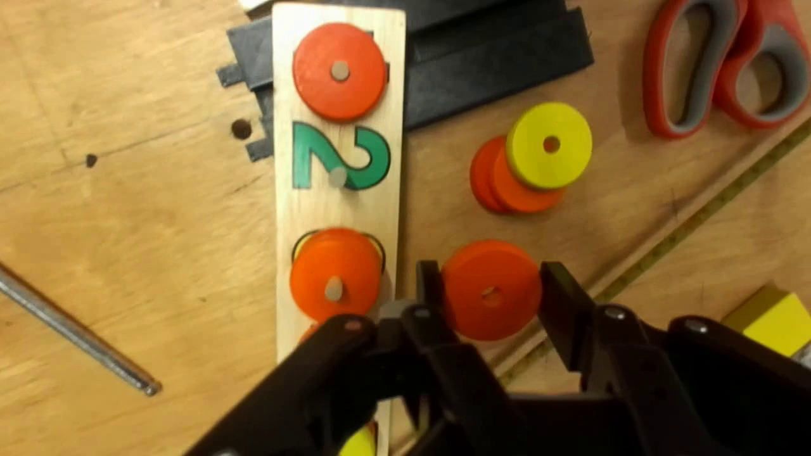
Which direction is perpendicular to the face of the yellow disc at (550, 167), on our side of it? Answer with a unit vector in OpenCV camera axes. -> [0.08, 0.09, -0.99]
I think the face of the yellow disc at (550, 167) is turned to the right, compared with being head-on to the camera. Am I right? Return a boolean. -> true
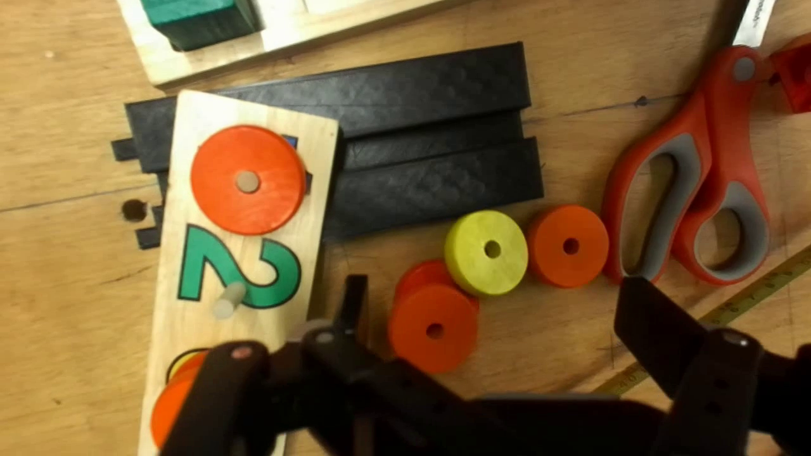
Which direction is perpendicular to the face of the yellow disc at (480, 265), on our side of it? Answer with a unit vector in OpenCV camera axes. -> [0.23, -0.14, -0.96]
